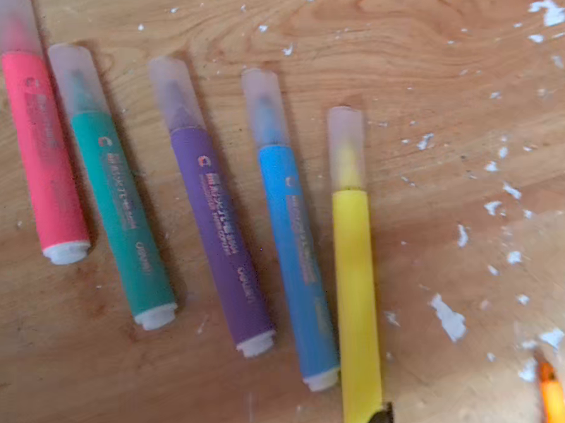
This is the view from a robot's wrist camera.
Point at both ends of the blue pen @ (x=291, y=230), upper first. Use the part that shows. (x=258, y=68) and (x=325, y=390)
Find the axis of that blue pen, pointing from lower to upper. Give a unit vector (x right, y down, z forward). x=-0.20, y=-0.94, z=0.27
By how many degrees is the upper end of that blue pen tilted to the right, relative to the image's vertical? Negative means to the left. -12
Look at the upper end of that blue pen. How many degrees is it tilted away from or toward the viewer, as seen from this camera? 15° away
